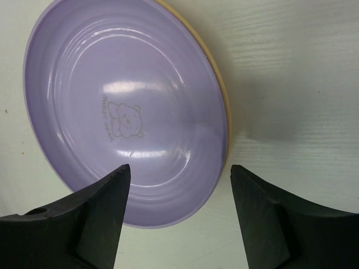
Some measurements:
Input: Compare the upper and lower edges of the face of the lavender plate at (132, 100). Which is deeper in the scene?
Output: lower
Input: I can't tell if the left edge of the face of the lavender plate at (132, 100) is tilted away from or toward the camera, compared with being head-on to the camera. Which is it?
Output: away
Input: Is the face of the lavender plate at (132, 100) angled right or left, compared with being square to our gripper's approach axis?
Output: left
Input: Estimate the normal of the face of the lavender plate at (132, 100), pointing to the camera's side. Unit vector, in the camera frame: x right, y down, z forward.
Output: x=-0.40, y=0.31, z=-0.86
